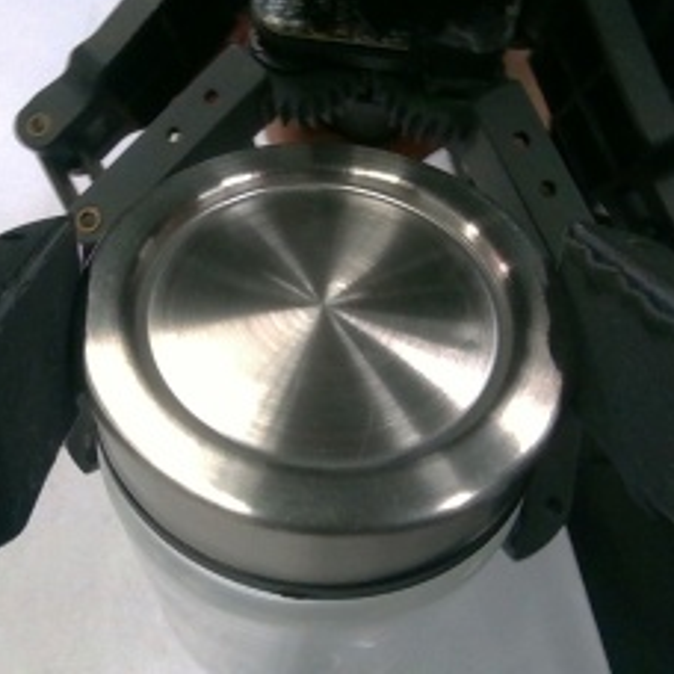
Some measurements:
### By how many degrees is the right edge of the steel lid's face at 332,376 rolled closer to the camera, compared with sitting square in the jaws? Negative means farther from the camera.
-2

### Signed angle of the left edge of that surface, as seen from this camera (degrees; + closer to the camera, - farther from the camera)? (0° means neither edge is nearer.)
7

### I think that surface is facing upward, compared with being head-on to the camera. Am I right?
Yep.

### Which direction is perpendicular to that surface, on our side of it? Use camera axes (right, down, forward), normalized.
(0.11, -0.52, -0.85)

